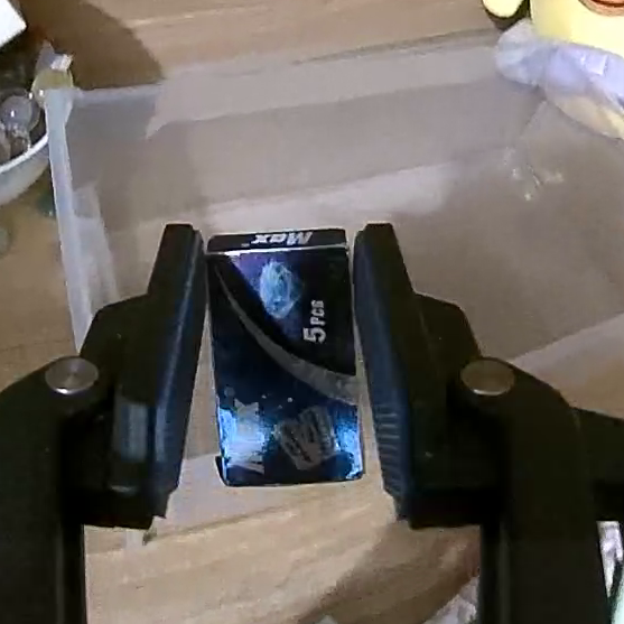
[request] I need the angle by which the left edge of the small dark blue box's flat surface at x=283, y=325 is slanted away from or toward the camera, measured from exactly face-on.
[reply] toward the camera by 1°
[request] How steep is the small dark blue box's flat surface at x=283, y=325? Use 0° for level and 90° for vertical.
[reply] 28°
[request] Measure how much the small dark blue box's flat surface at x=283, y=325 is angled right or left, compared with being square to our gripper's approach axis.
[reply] 0°
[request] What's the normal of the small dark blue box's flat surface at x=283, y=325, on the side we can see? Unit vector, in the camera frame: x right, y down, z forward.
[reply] (0.06, -0.08, -1.00)
